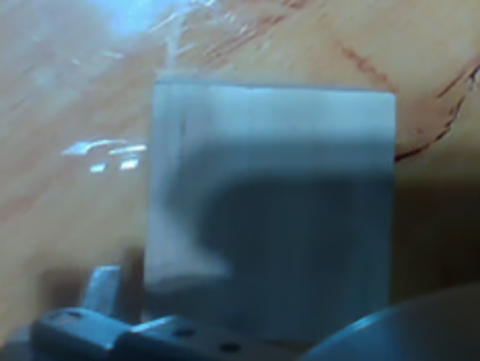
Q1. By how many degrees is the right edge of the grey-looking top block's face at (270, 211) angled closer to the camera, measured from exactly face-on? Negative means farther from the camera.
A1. -7

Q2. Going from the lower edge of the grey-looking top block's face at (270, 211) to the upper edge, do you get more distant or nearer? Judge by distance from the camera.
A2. Nearer

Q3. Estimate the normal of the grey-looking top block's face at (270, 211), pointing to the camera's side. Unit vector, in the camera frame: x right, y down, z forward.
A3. (0.08, 0.14, -0.99)

